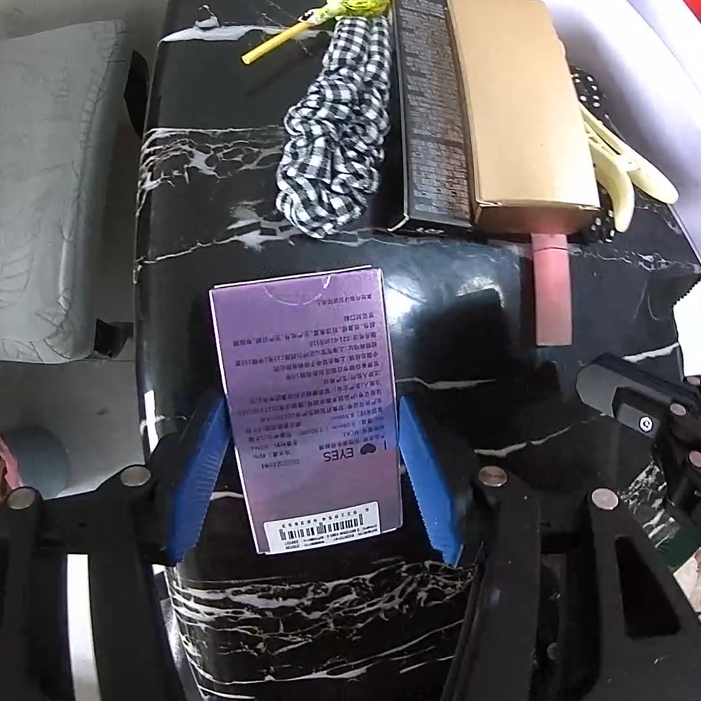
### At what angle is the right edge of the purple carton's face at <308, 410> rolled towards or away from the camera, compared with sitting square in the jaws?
away by 7 deg

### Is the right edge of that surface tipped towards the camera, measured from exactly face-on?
no

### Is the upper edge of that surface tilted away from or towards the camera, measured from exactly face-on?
towards

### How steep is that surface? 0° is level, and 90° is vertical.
3 deg

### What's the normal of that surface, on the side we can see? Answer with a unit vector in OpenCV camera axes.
[0.24, 0.09, -0.97]

